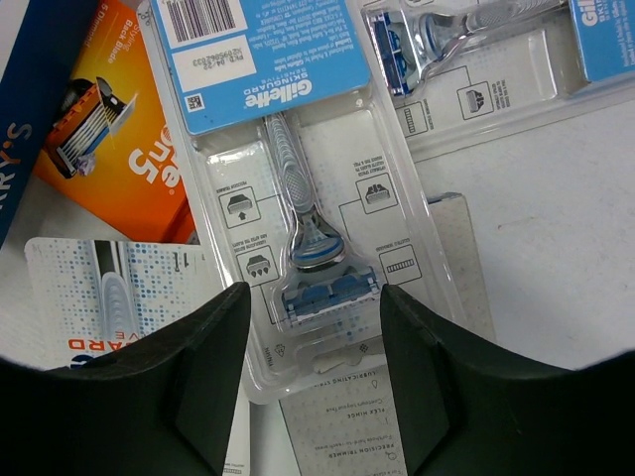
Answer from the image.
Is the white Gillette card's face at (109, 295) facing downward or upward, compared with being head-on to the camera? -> down
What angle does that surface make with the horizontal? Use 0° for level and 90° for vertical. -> 14°
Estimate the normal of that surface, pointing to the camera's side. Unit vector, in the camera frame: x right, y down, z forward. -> (-0.03, 0.37, -0.93)
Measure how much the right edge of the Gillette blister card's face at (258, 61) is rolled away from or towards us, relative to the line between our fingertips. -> towards by 1°
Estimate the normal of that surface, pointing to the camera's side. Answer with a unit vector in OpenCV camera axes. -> (-0.01, -0.02, -1.00)
